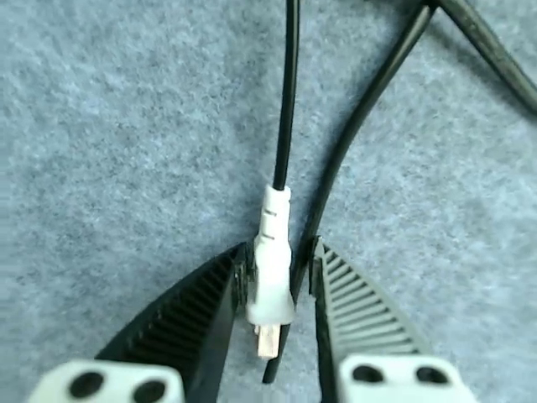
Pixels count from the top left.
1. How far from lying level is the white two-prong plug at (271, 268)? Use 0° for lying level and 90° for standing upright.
11°.
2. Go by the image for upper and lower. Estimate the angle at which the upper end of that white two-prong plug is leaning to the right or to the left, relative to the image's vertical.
Right by 3°.
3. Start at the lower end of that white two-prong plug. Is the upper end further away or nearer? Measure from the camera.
Nearer.
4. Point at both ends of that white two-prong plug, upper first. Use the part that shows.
(276, 186) and (266, 358)
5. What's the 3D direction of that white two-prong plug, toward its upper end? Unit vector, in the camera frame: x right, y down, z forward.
(0.06, -0.99, -0.15)
